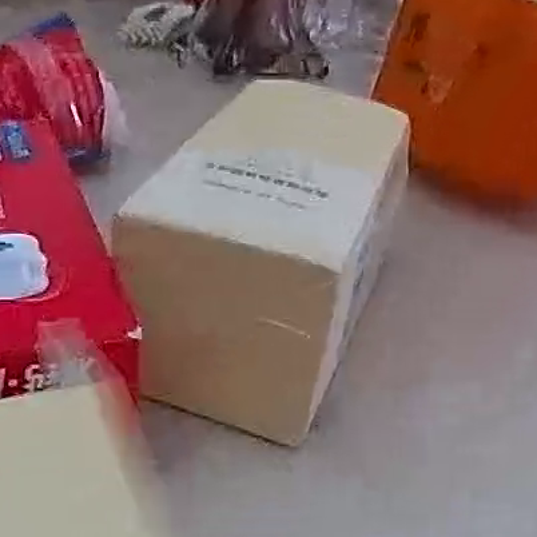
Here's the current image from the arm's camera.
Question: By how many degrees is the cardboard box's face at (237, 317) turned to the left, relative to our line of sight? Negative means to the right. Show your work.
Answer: Normal (right, down, forward): (-0.15, 0.39, -0.91)
Result: 12

